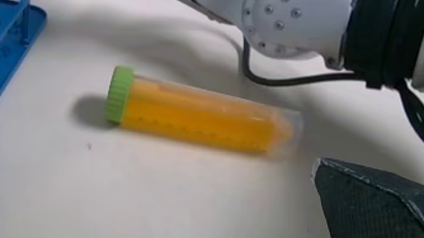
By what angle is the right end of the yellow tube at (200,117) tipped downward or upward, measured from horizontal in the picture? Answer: 12 degrees down
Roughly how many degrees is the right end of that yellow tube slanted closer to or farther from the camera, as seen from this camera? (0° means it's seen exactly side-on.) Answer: 10 degrees farther
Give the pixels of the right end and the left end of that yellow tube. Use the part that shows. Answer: (299,138) and (107,97)
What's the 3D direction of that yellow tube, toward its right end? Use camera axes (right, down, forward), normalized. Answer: [0.96, 0.21, 0.19]
